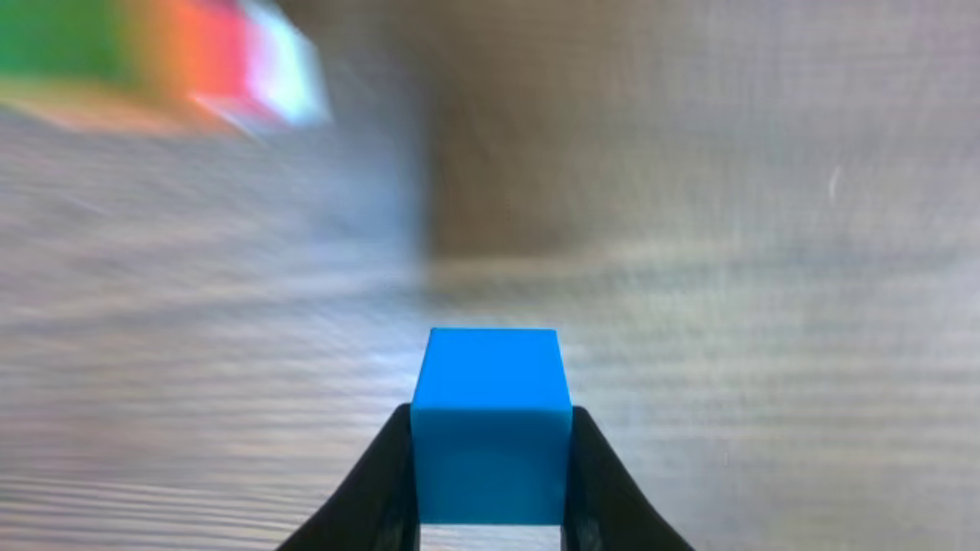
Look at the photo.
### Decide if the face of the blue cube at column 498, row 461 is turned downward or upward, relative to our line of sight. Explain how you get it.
Normal (right, down, forward): x=0.00, y=0.27, z=-0.96
Result: down

